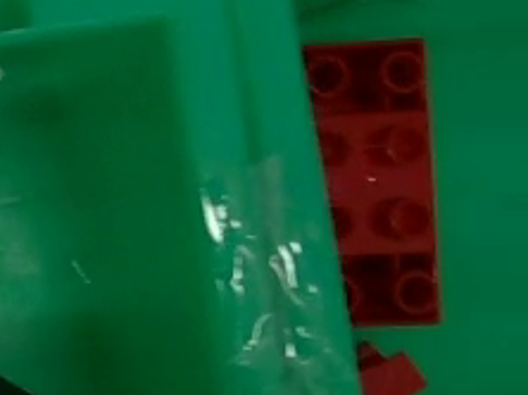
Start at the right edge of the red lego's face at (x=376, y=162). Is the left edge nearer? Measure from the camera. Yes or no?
yes
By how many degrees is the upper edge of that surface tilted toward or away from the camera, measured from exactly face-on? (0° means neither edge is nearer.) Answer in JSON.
{"direction": "away", "degrees": 4}
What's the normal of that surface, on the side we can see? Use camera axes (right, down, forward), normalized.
(0.38, -0.04, -0.93)
